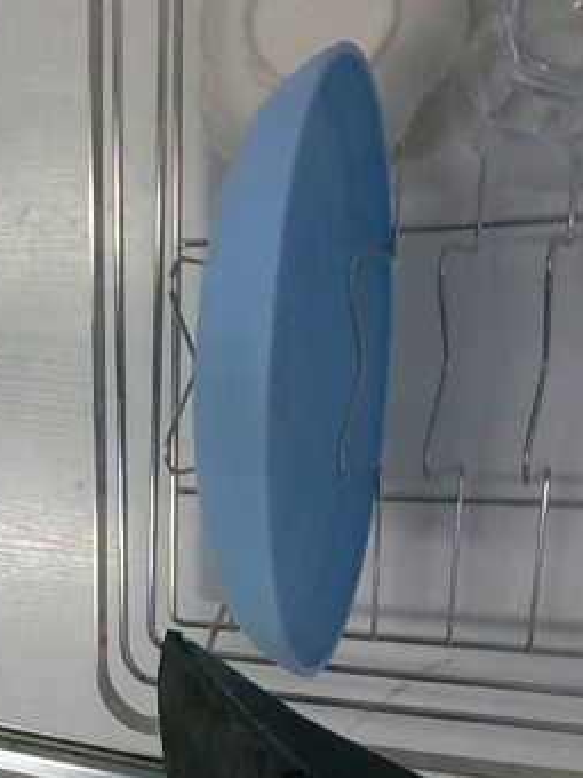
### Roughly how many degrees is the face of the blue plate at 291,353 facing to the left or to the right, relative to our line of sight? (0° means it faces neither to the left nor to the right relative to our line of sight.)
Right by 76°

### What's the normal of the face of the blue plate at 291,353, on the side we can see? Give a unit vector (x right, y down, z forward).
(0.97, 0.01, -0.24)

